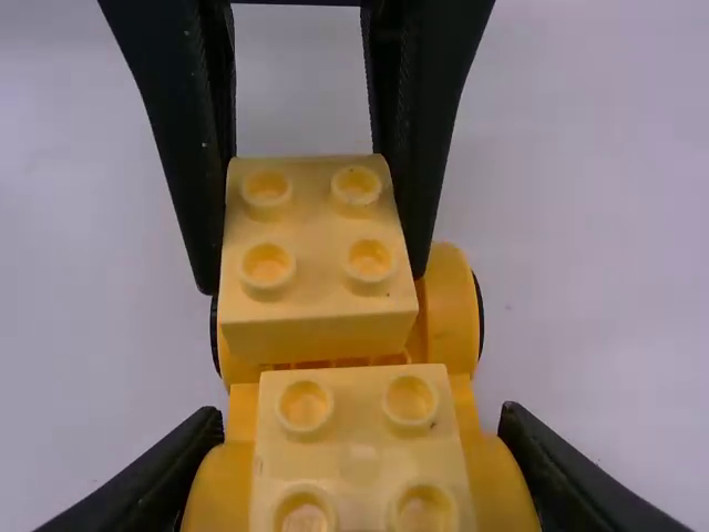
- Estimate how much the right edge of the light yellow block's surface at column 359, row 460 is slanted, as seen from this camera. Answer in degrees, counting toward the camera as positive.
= -2
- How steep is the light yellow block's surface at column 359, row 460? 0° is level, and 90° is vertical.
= 1 degree
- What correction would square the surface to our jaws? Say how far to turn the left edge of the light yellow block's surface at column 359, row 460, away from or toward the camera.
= Turn it away from the camera by 3 degrees
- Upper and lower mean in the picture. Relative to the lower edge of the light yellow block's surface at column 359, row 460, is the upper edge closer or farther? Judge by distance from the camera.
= Farther
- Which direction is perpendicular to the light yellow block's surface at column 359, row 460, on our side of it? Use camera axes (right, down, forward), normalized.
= x=0.03, y=-0.58, z=-0.81
